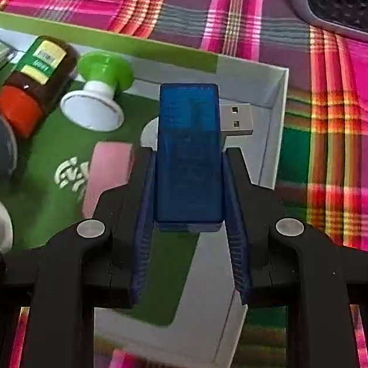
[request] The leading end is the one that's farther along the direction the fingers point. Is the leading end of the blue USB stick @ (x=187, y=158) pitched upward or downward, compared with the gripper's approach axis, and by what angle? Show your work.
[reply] Ends: upper (x=187, y=84); lower (x=187, y=231)
Axis, lower to upper (right, down, forward): x=0.00, y=-0.94, z=0.34
Fingers: x=0.00, y=-0.55, z=0.84
Result: Up by 37°.
